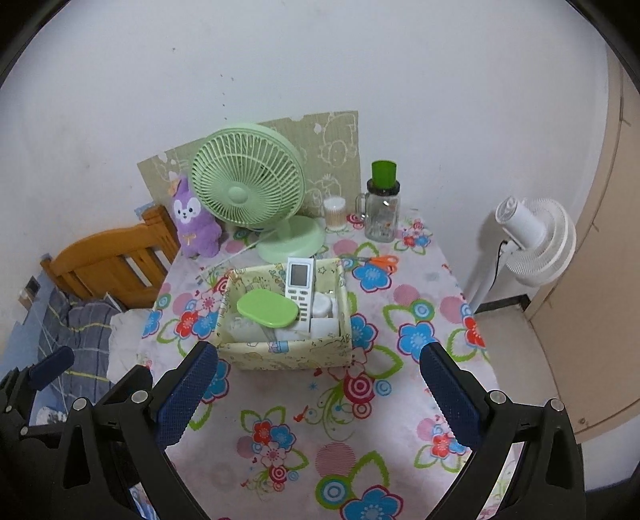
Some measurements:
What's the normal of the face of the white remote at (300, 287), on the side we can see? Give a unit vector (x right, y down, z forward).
(-0.12, -0.01, -0.99)
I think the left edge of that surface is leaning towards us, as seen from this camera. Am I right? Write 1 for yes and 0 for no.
0
